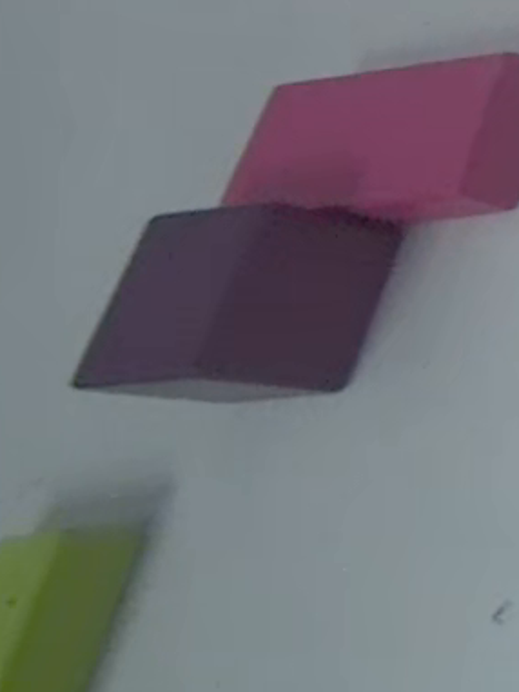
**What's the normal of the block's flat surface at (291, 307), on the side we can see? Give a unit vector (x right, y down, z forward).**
x=0.35, y=-0.08, z=-0.93

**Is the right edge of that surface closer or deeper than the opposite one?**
Deeper.

